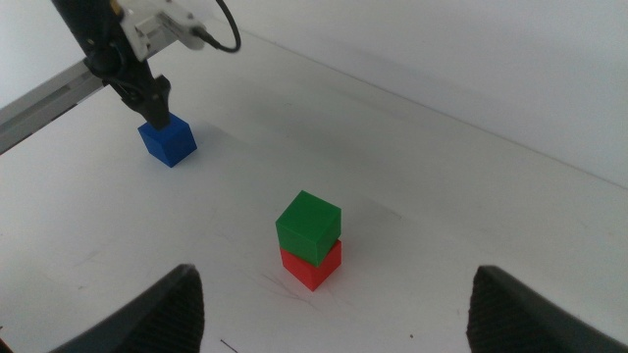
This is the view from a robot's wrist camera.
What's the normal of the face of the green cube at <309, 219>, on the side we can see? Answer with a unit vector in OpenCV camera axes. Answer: [-0.03, -0.60, -0.80]
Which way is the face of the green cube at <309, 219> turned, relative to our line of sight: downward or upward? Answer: up
